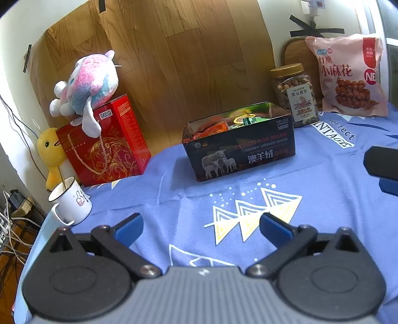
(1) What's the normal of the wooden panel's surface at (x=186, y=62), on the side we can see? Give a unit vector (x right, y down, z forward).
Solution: [0.02, 0.55, -0.83]
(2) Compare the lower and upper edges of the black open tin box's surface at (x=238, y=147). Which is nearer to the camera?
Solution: The upper edge
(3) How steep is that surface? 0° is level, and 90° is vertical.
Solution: 85 degrees
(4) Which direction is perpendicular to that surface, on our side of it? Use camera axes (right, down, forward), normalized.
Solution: [0.02, 0.47, -0.88]
